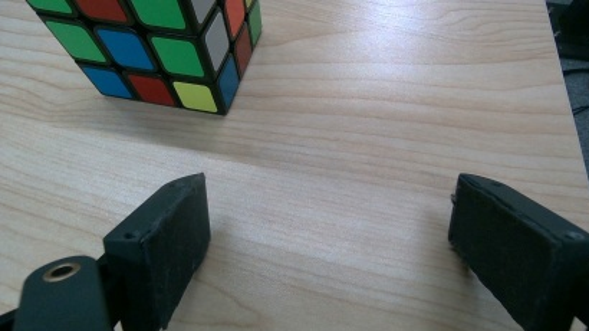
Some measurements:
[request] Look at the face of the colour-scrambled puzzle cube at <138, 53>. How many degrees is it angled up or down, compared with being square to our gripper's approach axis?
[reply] down by 44 degrees
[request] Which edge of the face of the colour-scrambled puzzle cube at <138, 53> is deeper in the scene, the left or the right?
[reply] left
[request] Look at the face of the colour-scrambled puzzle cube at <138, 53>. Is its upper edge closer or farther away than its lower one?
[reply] closer
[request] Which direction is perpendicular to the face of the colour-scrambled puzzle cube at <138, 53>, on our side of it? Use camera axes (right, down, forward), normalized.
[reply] [-0.22, 0.85, -0.48]
